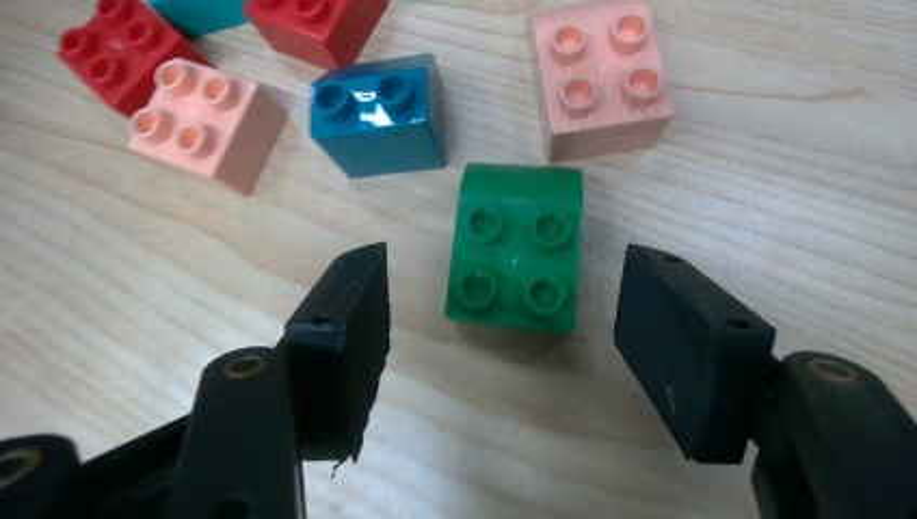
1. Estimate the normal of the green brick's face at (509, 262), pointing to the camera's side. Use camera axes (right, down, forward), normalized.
(-0.14, -0.20, -0.97)
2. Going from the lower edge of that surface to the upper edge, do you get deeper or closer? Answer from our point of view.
Deeper
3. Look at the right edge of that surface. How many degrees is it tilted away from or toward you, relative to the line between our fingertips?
9° toward me
